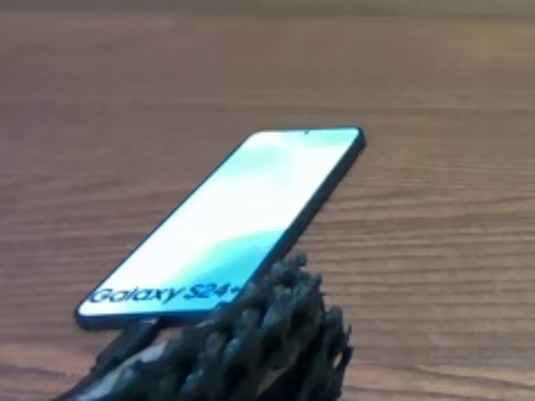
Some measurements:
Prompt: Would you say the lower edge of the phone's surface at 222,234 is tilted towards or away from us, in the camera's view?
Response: towards us

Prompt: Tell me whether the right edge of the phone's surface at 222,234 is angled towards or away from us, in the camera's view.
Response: towards us

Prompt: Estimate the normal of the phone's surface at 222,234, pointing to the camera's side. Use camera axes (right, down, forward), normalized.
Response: x=-0.30, y=-0.81, z=-0.51

